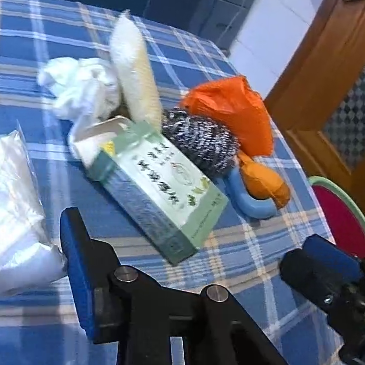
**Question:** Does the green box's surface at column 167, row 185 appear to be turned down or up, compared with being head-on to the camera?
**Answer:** Up.

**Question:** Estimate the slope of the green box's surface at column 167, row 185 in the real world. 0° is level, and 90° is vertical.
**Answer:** 3 degrees.

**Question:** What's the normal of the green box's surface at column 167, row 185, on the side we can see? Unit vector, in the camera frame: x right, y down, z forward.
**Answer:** [0.58, -0.54, -0.61]

